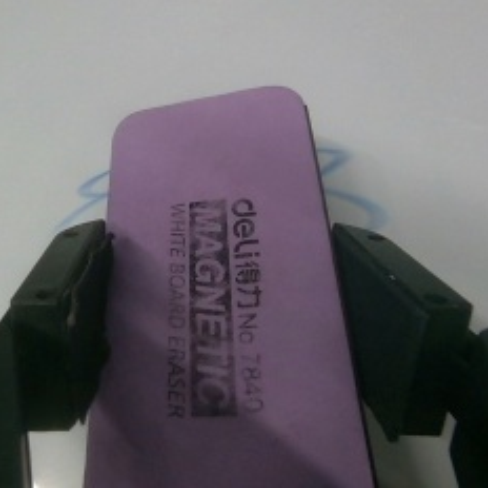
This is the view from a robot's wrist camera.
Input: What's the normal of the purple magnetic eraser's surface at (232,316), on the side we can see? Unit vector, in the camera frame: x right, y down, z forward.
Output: [-0.10, -0.41, -0.91]
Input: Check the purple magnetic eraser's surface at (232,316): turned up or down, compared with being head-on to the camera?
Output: Up
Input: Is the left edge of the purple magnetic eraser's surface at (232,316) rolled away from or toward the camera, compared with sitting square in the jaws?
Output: Away
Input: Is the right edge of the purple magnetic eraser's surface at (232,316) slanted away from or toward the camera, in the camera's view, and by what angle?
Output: 7° toward
